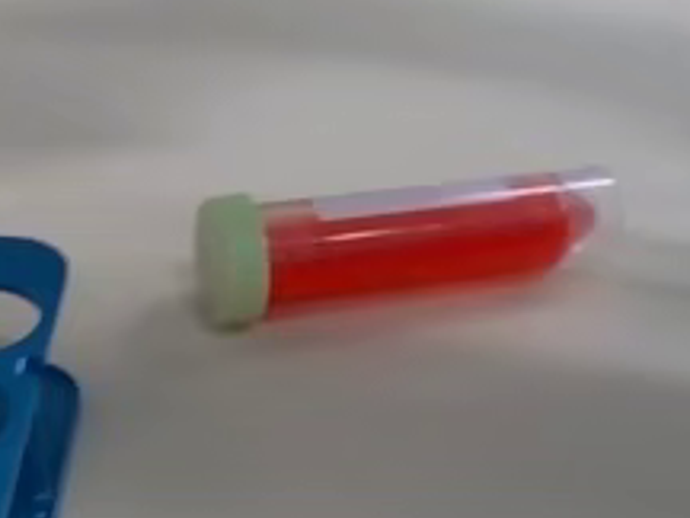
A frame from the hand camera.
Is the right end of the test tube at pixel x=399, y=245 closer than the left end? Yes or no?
No.
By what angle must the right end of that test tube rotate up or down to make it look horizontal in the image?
Turn it down by 6 deg.
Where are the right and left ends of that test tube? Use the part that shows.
x=613, y=225 and x=198, y=265
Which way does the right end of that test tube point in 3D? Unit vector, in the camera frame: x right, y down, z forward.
x=0.95, y=-0.08, z=0.31
